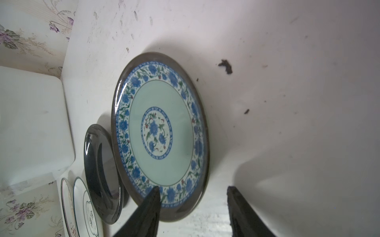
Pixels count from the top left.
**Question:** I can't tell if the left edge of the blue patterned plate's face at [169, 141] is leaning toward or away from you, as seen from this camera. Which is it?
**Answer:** Away from me.

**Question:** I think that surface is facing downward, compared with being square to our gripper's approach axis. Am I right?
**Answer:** No.

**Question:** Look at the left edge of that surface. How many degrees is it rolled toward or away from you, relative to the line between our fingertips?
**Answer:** 38° away from me.

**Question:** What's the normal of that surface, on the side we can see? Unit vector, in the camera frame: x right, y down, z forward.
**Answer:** [-0.62, 0.07, -0.78]

